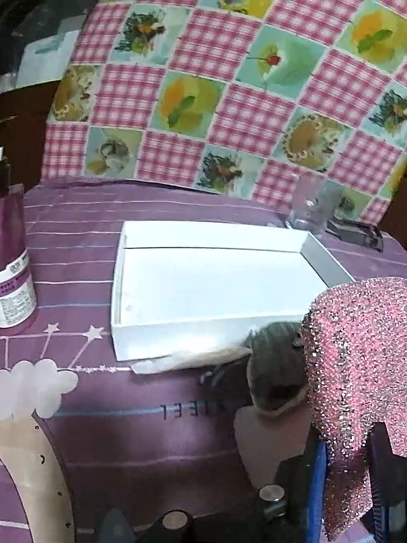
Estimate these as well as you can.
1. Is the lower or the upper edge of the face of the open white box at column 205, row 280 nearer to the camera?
lower
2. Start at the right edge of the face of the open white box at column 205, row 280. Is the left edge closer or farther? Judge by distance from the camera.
closer
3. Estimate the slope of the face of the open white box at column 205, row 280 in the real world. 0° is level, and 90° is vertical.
1 deg
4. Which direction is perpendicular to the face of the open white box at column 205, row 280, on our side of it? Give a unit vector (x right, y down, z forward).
x=0.13, y=-0.84, z=-0.53
